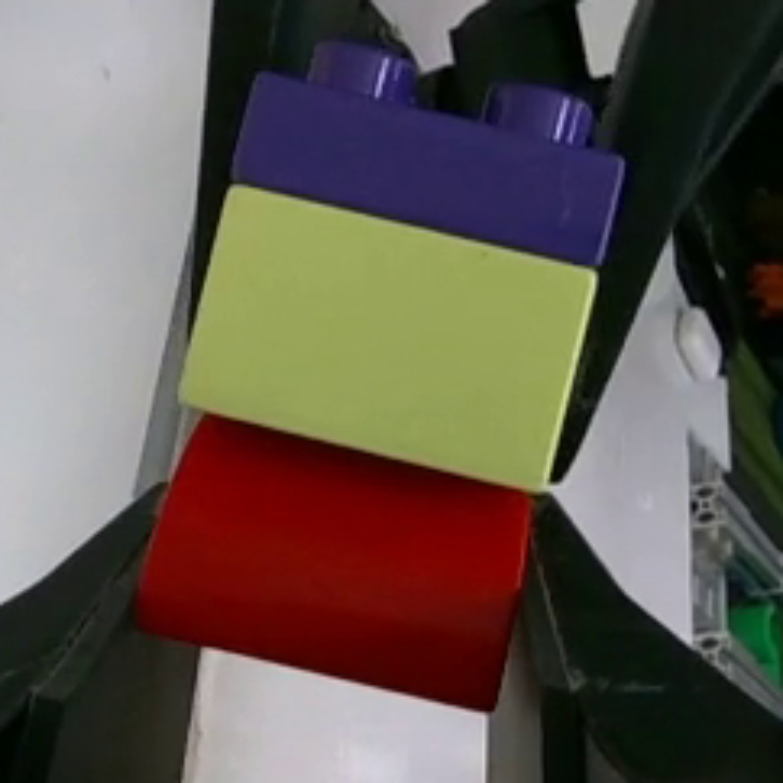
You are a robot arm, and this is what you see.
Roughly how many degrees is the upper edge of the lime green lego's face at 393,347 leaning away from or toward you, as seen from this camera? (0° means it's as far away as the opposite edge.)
0 deg
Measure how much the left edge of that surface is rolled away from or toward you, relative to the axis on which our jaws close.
3 deg away from me
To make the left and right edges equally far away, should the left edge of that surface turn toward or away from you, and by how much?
turn it 2 deg toward me
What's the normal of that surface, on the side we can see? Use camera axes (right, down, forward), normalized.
(-0.04, 0.03, -1.00)
